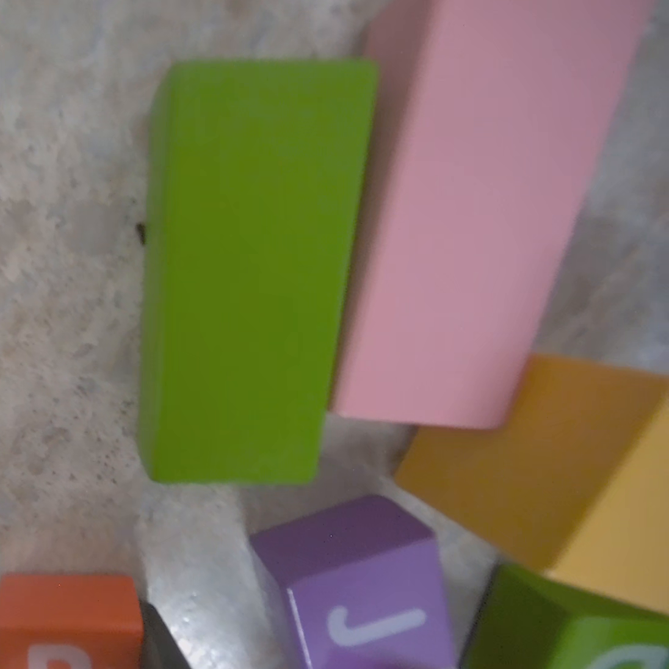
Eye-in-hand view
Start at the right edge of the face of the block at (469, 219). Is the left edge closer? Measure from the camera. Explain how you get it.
Normal (right, down, forward): x=0.52, y=0.15, z=-0.84
Result: Yes
